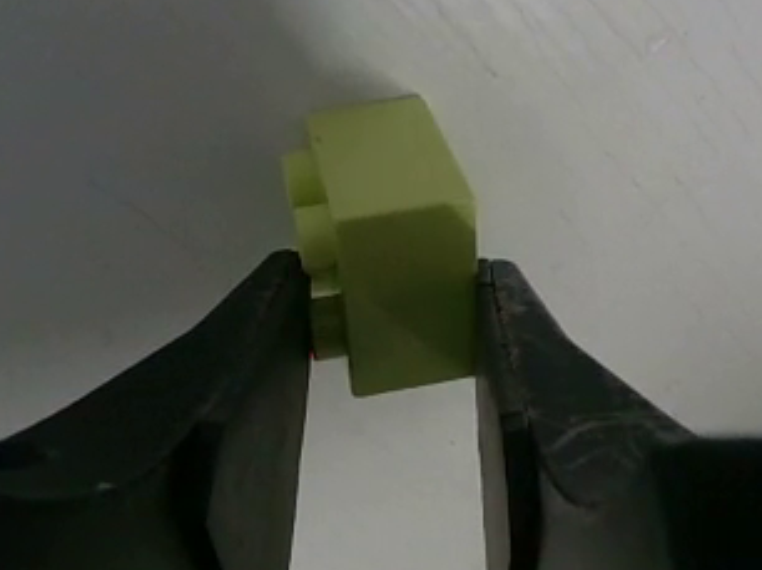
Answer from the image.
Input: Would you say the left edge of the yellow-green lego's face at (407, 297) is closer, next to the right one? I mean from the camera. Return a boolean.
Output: true
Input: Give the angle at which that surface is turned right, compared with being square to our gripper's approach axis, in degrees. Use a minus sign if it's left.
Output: 13
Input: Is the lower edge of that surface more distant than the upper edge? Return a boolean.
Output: true
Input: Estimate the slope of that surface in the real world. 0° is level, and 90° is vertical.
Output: 4°
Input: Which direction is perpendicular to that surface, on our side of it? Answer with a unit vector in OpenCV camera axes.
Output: x=0.16, y=0.62, z=-0.77
